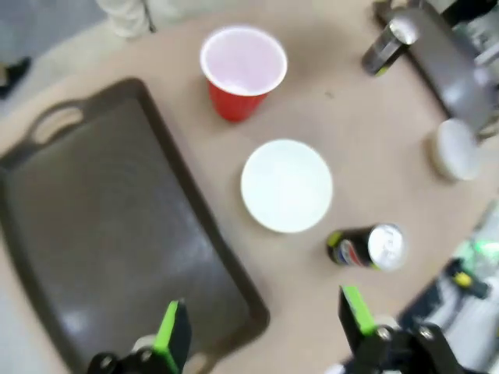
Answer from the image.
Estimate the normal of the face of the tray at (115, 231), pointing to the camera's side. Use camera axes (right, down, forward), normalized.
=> [0.16, -0.19, -0.97]
